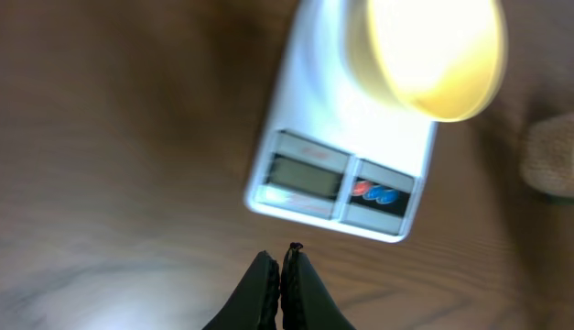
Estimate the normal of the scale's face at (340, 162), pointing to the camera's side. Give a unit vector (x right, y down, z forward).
(0.37, 0.10, -0.92)
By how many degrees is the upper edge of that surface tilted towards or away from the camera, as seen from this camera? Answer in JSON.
{"direction": "towards", "degrees": 6}
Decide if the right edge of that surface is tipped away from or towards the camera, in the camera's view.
away
